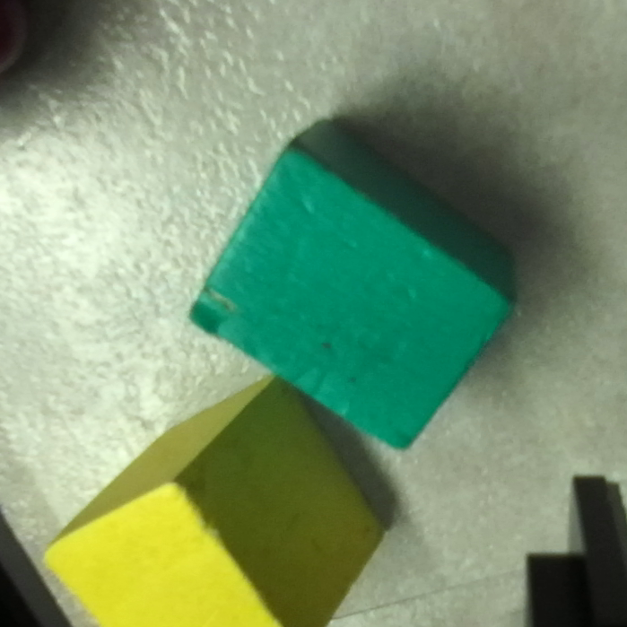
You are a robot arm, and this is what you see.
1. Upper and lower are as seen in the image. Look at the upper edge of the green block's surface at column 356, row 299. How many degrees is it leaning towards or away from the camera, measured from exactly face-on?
16 degrees towards
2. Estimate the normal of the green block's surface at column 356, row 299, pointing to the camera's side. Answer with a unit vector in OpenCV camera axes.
x=-0.20, y=0.28, z=-0.94
